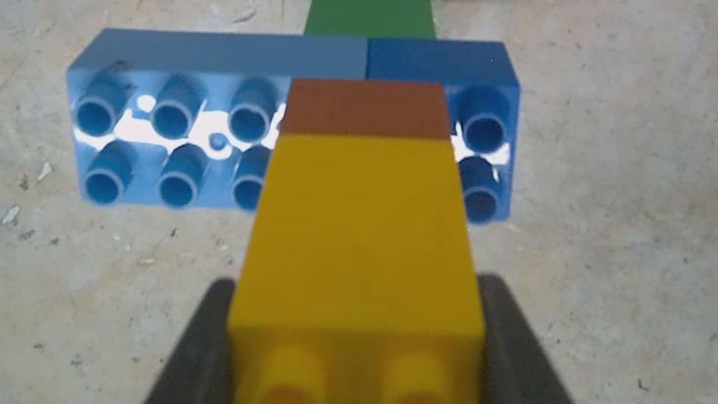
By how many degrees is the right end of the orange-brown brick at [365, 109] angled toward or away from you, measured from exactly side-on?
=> 4 degrees toward
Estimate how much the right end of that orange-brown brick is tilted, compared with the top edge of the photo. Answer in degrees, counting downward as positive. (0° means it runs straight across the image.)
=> 3
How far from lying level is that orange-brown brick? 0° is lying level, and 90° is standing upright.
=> 2 degrees
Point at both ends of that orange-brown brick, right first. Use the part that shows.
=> [450, 113] and [281, 105]
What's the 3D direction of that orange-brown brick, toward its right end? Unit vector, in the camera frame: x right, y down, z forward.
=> (1.00, 0.05, -0.07)
